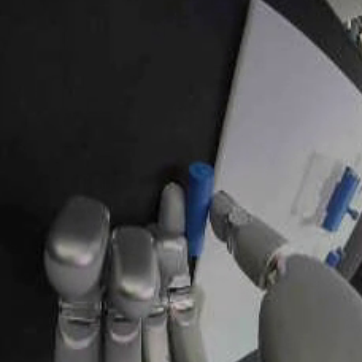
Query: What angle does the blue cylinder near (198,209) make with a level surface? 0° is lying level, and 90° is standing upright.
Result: 6 deg
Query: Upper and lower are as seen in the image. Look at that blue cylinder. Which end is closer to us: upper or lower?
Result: the upper end
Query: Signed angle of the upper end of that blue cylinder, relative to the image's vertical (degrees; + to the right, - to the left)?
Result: 6
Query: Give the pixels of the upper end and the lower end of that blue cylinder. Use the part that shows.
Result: (203,162) and (193,256)
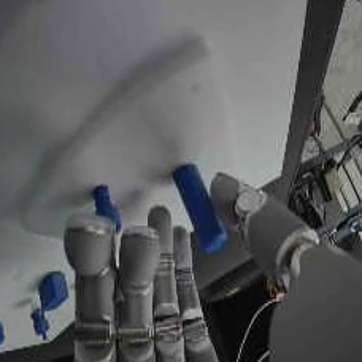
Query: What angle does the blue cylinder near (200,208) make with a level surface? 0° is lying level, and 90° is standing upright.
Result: 87 deg
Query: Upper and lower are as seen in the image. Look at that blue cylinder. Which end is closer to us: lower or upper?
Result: the lower end
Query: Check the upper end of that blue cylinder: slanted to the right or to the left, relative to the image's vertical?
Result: to the left
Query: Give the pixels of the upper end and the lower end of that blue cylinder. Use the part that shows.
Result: (181,166) and (218,249)
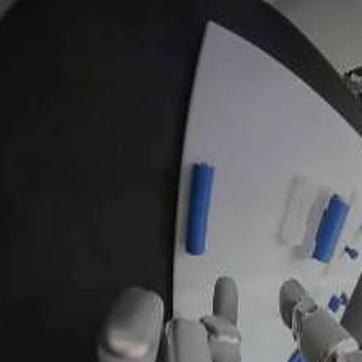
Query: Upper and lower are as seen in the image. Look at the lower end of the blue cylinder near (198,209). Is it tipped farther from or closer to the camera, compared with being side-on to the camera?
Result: farther from the camera
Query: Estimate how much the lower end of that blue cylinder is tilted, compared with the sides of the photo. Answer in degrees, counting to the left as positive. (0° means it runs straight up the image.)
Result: 6
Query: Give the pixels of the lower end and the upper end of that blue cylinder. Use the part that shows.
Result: (194,255) and (204,163)
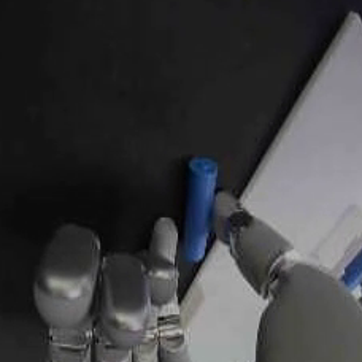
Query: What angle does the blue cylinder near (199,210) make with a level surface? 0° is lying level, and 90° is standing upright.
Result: 1 deg
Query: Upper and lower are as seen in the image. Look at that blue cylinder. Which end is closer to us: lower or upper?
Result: the upper end
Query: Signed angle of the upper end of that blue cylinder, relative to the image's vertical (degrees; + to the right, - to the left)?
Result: 6
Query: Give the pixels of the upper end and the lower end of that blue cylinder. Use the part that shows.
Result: (204,158) and (194,262)
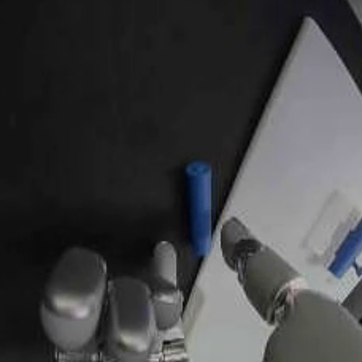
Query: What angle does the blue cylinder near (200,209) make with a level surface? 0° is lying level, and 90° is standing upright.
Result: 2 deg
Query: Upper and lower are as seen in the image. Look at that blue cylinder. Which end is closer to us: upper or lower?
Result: the upper end
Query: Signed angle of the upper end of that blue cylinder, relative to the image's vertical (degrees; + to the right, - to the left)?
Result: -1
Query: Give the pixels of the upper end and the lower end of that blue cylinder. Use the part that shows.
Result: (199,162) and (200,256)
